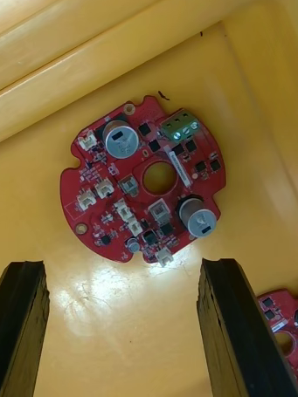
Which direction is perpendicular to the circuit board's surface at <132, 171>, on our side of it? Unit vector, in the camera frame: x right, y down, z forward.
[0.25, 0.45, -0.86]
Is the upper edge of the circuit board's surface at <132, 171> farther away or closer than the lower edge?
Closer.
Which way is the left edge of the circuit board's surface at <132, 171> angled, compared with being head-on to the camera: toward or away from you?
Toward.
